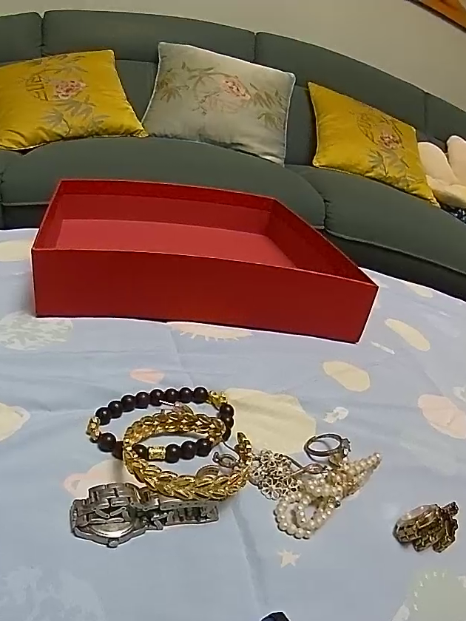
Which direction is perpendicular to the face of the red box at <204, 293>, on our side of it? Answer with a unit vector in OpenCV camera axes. (0.21, 0.48, -0.85)
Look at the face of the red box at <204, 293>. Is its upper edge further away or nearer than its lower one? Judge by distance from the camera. Nearer.
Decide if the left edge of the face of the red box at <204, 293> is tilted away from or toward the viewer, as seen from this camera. Toward the viewer.
